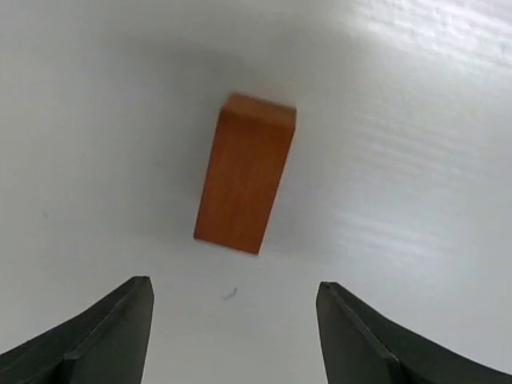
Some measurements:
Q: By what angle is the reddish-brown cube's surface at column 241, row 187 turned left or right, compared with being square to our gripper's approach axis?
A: 8 degrees left.
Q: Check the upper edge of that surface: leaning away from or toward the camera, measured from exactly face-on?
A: Toward.
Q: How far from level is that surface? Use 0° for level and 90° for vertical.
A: 1 degree.
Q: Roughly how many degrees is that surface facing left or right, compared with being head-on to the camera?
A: 7 degrees left.
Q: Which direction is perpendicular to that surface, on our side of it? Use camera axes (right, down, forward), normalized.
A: [-0.09, 0.41, -0.91]
